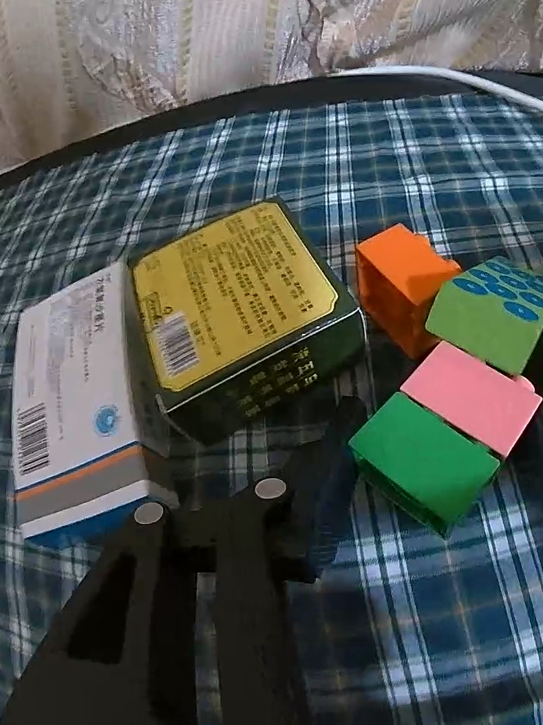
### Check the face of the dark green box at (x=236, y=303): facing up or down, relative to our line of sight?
Up

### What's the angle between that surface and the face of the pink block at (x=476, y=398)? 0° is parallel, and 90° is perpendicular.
5°

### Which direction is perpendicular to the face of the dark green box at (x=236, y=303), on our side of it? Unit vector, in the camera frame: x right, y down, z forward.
[-0.22, -0.47, -0.85]

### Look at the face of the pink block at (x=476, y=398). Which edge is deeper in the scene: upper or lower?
Upper

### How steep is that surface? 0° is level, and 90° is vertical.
3°

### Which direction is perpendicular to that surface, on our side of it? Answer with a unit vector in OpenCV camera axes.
[-0.30, -0.50, -0.81]

